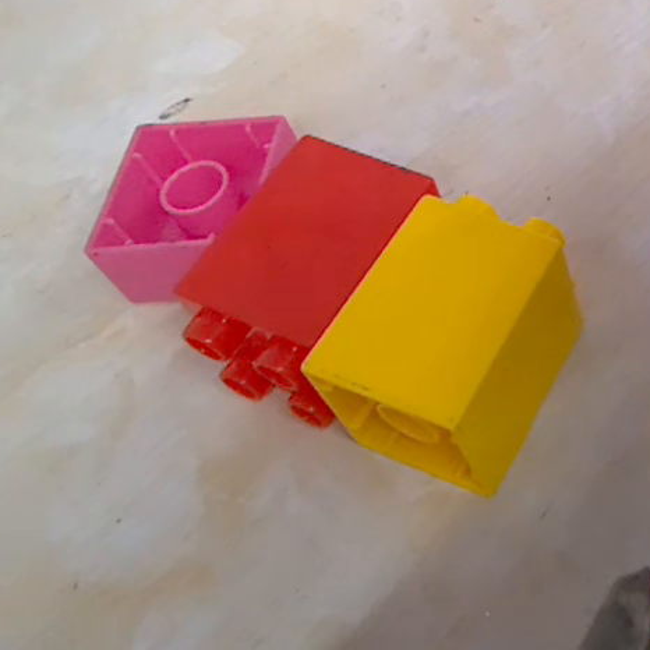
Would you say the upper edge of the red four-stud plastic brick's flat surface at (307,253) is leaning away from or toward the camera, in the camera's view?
away
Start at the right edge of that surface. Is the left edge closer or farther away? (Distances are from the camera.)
farther away
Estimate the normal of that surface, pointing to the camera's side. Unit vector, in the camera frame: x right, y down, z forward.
(-0.32, -0.48, -0.81)
